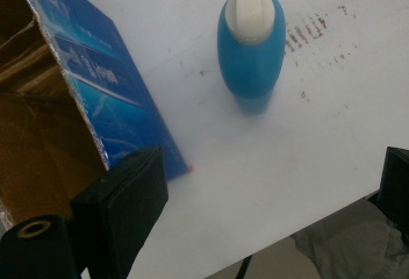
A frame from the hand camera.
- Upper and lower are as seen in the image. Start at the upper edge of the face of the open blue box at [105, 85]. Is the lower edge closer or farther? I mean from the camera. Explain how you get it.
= Normal (right, down, forward): (0.87, -0.45, -0.19)
Result: Closer.
